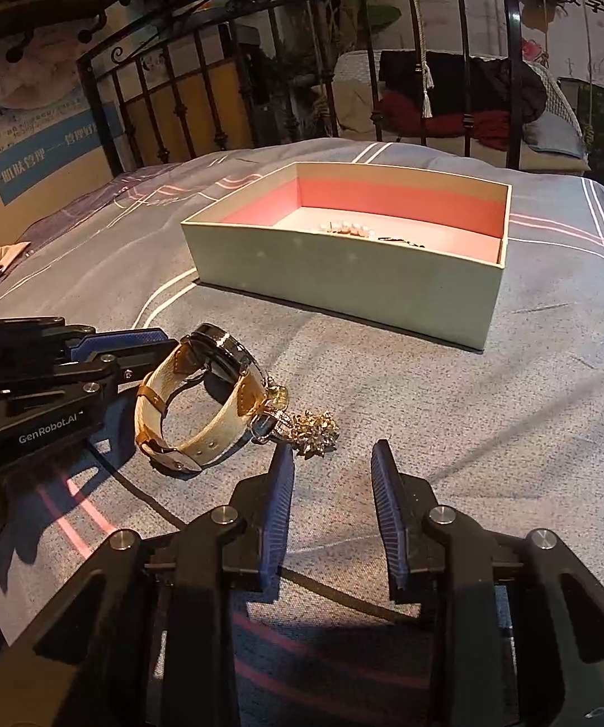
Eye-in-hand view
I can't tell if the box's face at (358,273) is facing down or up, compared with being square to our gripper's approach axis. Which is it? Down.
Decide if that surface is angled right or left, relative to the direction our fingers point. Left.
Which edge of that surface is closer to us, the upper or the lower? The upper edge.
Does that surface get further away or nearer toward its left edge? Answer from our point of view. Further away.
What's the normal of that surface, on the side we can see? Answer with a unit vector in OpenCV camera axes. (-0.51, 0.65, -0.57)
